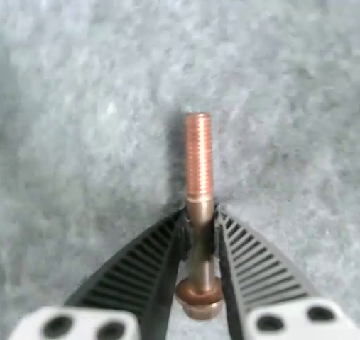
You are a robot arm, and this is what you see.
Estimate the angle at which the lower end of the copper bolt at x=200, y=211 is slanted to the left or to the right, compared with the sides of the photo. Right by 1°.
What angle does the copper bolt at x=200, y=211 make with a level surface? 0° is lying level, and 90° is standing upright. 2°.
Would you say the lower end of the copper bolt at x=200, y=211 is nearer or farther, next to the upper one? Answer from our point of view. Farther.
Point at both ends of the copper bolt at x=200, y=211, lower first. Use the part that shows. x=201, y=319 and x=199, y=112
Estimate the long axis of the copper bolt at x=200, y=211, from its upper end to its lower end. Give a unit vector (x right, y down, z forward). x=0.03, y=0.98, z=0.21
